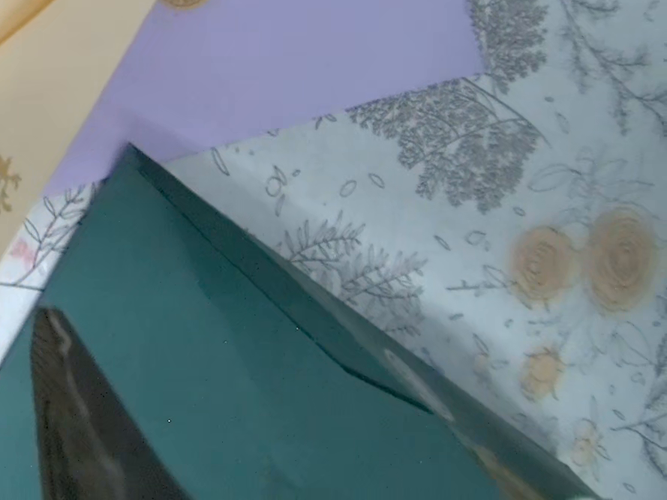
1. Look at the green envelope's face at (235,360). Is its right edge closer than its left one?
no
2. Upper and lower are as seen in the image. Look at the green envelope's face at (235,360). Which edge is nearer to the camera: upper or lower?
upper
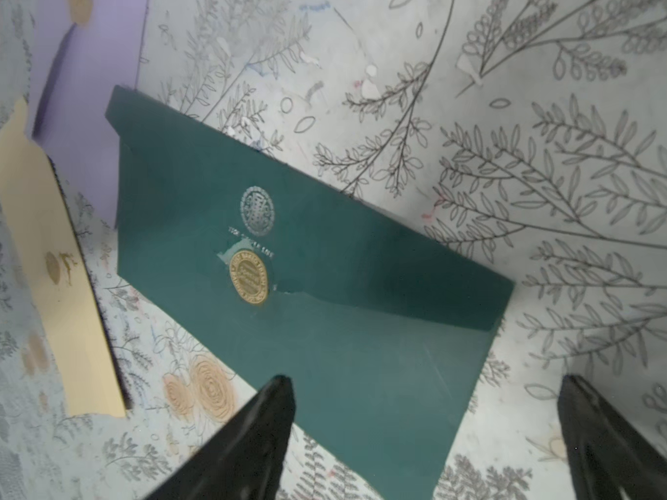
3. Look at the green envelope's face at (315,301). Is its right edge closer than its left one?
yes
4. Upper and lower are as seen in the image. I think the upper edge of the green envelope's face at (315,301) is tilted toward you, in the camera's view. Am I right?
yes
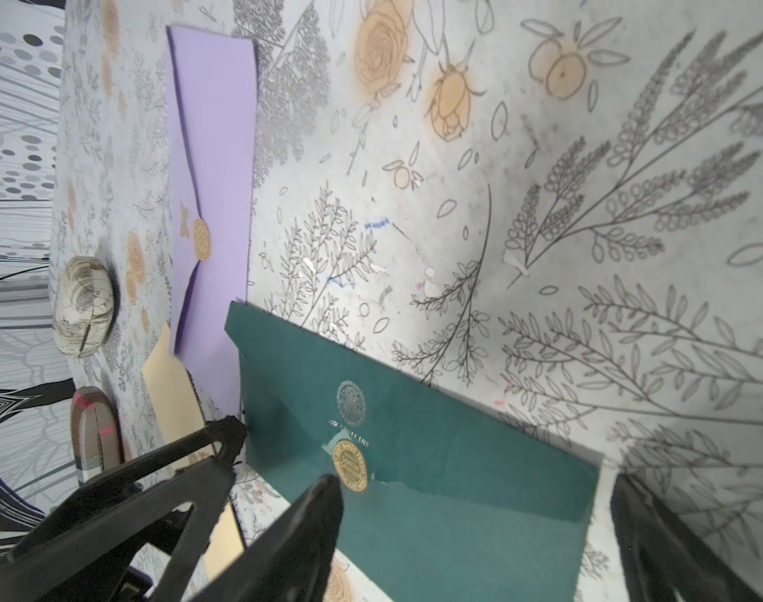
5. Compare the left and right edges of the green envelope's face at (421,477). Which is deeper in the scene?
left
